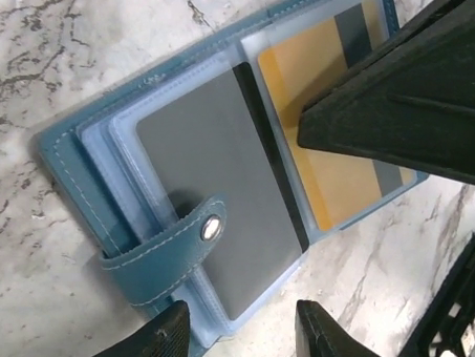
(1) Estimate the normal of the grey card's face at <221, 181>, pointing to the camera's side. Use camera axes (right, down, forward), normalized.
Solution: (0.61, 0.07, -0.79)
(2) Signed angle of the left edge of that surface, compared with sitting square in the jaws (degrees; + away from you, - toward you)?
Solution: -40
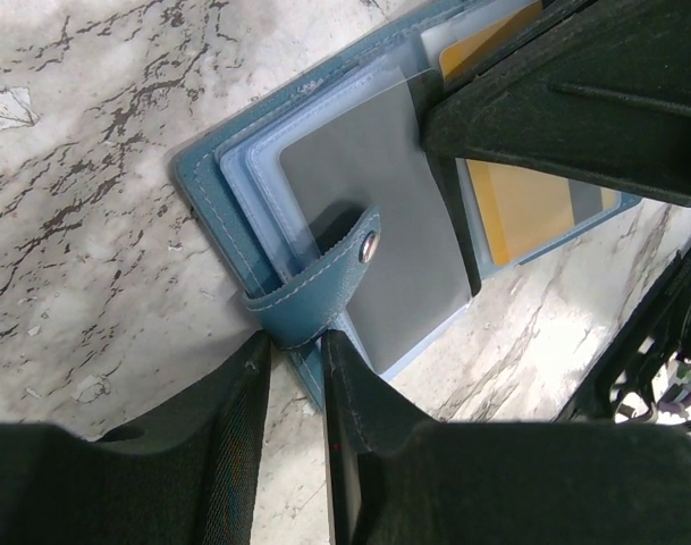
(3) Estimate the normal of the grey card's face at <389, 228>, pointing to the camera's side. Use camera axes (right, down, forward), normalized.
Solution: (0.53, 0.28, -0.80)
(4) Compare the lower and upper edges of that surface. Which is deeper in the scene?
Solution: Lower
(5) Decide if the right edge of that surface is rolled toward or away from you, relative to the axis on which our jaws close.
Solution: Away
